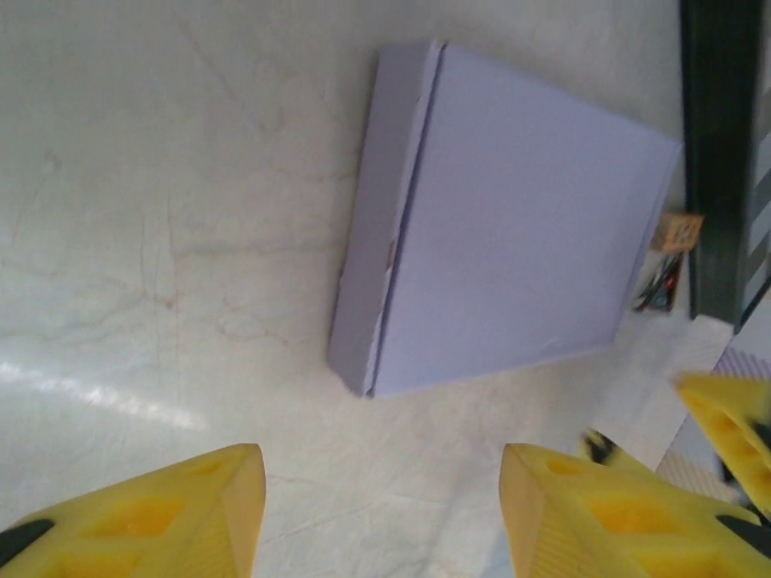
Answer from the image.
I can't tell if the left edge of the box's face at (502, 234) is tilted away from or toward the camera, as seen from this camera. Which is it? toward
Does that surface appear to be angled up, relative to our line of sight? nope
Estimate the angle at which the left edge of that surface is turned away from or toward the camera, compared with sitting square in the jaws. 36° toward
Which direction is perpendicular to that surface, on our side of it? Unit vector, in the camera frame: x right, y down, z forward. x=0.59, y=0.33, z=-0.73
